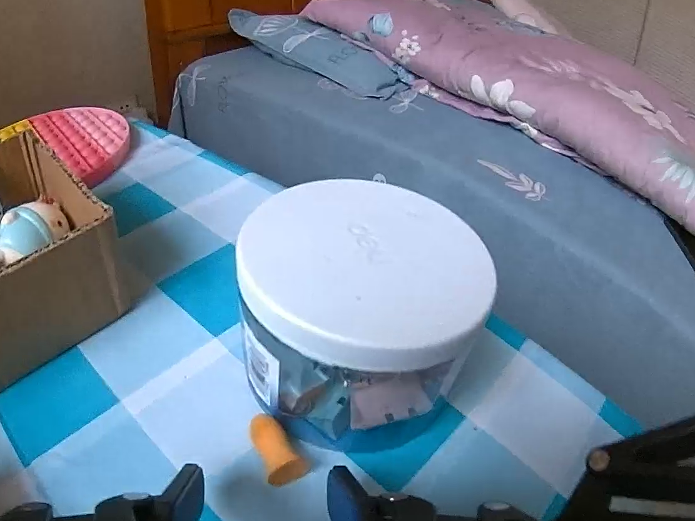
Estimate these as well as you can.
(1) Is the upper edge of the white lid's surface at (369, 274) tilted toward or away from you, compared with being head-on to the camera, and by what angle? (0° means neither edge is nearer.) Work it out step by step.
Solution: Normal (right, down, forward): x=0.12, y=-0.75, z=-0.66
Result: away by 47 degrees
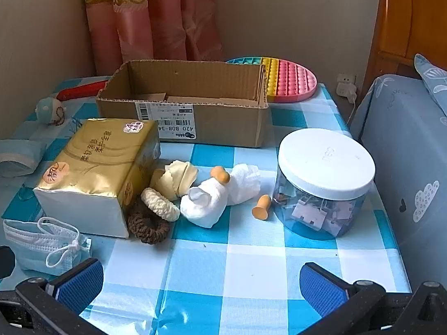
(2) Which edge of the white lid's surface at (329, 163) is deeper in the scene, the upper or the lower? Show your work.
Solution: Normal (right, down, forward): x=-0.01, y=-0.76, z=-0.65
Result: upper
